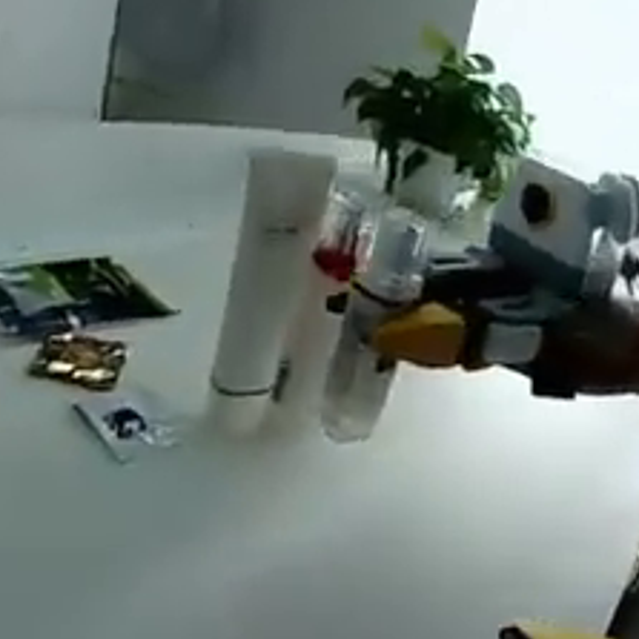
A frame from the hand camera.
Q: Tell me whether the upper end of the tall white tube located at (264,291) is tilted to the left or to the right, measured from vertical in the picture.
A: right
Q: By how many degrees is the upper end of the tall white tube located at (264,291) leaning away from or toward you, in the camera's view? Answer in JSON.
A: {"direction": "toward", "degrees": 23}
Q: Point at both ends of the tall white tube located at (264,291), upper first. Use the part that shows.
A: (296,148) and (227,434)
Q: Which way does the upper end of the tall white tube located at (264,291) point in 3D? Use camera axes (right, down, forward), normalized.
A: [0.26, -0.88, -0.39]
